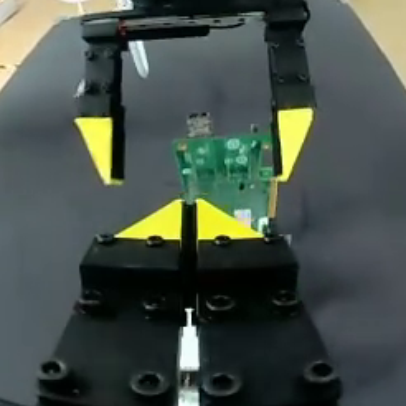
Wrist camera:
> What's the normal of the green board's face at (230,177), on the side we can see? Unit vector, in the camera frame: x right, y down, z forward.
(0.01, 0.81, -0.59)
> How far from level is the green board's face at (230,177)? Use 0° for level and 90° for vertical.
89 deg
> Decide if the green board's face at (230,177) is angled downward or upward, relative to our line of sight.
Down
